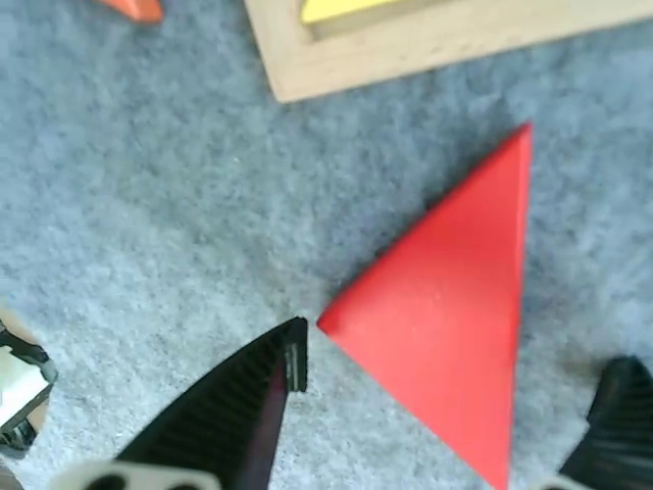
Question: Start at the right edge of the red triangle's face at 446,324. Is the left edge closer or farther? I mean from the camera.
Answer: Farther.

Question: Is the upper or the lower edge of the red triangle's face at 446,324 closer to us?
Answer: The upper edge.

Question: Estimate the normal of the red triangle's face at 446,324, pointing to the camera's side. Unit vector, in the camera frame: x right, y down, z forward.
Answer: x=-0.37, y=0.42, z=-0.83

